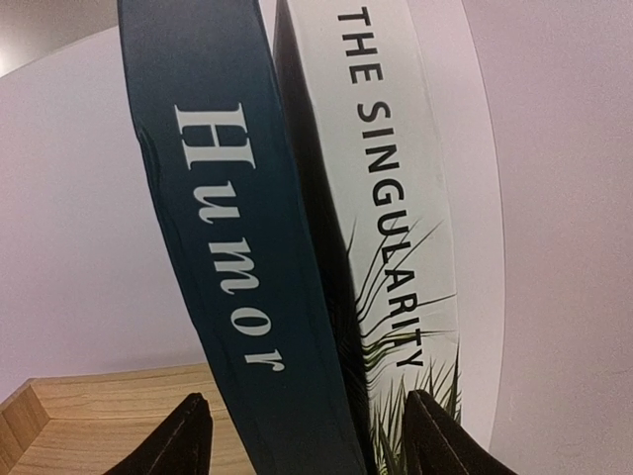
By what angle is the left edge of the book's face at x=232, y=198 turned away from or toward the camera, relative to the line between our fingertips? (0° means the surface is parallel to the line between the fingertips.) 9° toward the camera
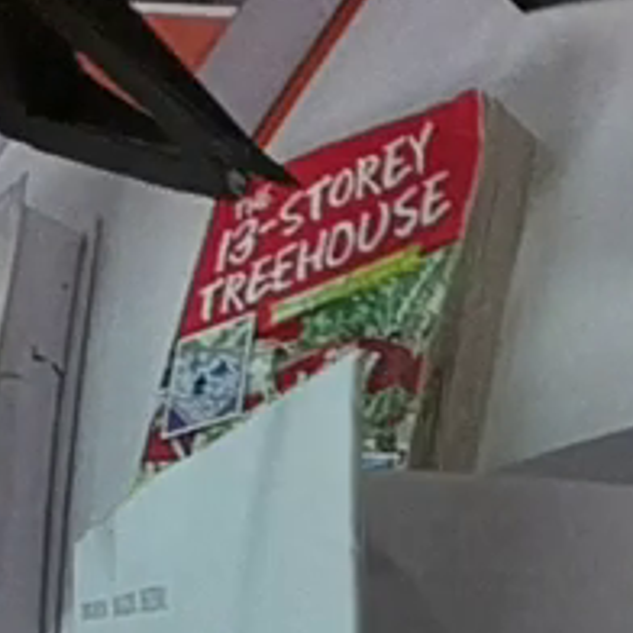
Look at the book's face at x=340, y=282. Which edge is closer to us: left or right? The right edge
